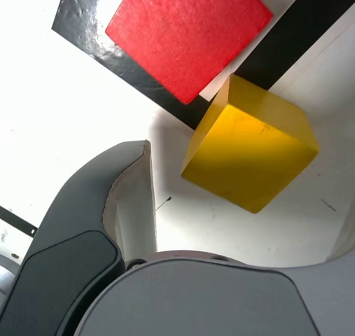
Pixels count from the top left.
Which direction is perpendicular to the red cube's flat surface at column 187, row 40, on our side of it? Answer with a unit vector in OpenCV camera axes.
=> x=-0.16, y=0.58, z=-0.80
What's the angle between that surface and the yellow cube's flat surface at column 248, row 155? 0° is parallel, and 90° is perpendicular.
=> 2°
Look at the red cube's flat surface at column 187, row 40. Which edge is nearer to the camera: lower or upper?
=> upper
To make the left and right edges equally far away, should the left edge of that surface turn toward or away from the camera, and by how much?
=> turn it toward the camera by 7°
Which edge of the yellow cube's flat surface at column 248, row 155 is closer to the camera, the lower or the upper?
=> upper
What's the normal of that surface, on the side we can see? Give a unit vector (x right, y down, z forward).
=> x=-0.18, y=0.56, z=-0.81
